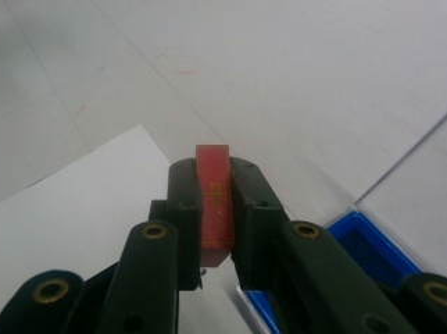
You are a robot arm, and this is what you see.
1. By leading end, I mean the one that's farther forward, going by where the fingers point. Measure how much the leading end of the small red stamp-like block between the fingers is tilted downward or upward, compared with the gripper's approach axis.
41 degrees up
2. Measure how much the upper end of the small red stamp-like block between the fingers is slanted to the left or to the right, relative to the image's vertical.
5 degrees left
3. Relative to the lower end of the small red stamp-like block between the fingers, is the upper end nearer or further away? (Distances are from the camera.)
further away
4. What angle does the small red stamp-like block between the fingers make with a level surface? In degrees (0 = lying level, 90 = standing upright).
3 degrees
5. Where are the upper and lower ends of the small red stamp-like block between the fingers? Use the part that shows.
(x=211, y=144) and (x=221, y=266)
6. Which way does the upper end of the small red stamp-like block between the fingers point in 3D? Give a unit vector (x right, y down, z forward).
(-0.09, -0.86, 0.51)
